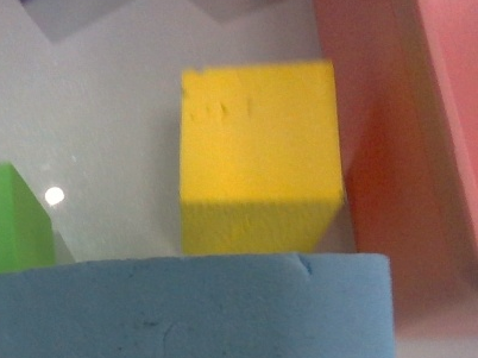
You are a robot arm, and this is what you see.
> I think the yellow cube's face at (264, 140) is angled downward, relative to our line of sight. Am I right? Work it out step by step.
Normal (right, down, forward): [0.07, -0.48, -0.88]
Result: no
